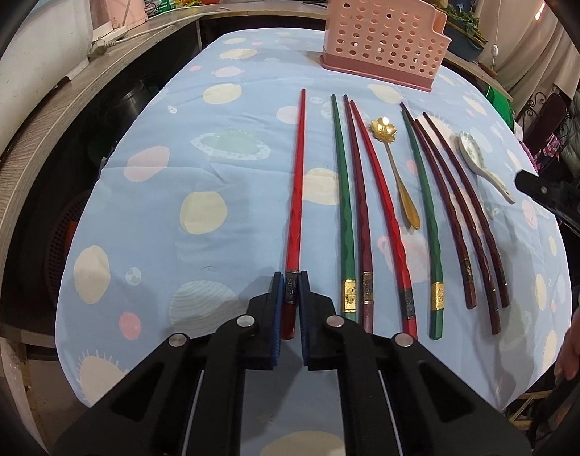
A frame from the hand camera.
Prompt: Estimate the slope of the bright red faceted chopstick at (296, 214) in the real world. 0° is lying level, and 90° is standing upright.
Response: 0 degrees

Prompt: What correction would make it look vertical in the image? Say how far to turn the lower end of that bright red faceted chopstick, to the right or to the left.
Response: turn it 4 degrees right

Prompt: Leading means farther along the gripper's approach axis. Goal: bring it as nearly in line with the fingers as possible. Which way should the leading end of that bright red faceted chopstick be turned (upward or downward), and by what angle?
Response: turn it 47 degrees down

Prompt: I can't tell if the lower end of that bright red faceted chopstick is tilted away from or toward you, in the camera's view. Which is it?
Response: toward

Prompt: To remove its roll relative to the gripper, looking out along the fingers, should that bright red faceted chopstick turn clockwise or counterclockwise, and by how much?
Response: turn it 5 degrees CCW

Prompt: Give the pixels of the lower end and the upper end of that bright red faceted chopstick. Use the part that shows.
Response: (287, 339) and (303, 88)

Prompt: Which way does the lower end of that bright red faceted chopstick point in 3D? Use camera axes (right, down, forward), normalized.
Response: (-0.07, 0.90, -0.43)

